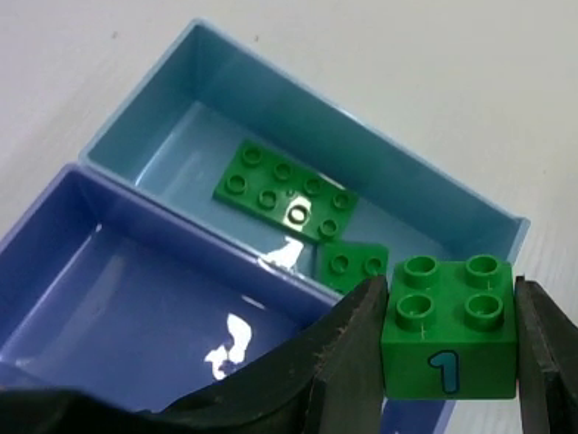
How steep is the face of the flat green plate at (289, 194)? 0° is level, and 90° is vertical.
3°
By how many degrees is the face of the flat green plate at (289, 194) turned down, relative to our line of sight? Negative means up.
-15
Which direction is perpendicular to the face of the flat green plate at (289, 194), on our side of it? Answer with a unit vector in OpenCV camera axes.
(0.14, -0.22, -0.97)
